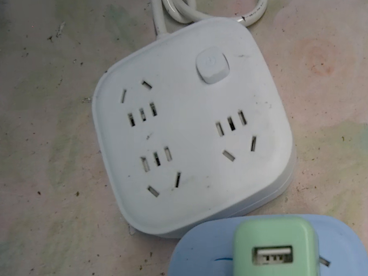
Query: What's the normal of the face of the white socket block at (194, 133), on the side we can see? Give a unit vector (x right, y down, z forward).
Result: [-0.45, -0.34, -0.83]
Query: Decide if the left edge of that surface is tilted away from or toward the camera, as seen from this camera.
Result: away
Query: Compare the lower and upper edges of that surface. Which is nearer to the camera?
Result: lower
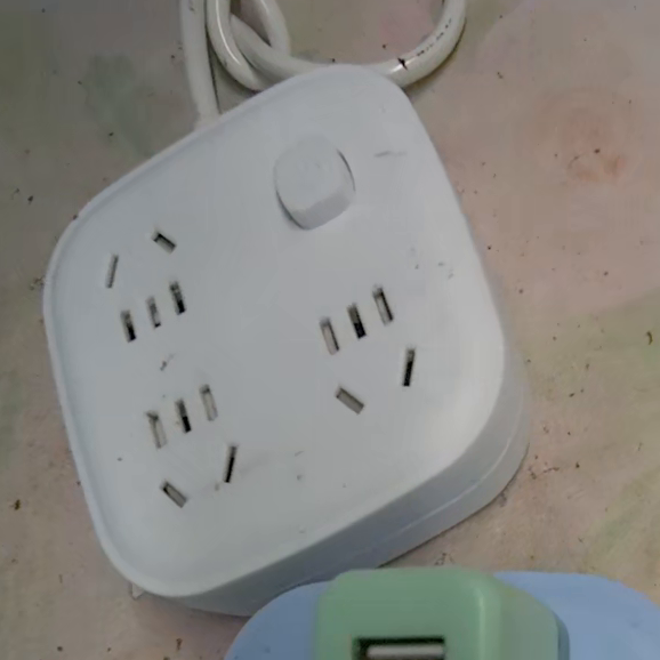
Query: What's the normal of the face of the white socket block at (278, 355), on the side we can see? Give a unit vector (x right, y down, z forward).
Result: [-0.45, -0.41, -0.79]
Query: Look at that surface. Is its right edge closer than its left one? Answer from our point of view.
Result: yep
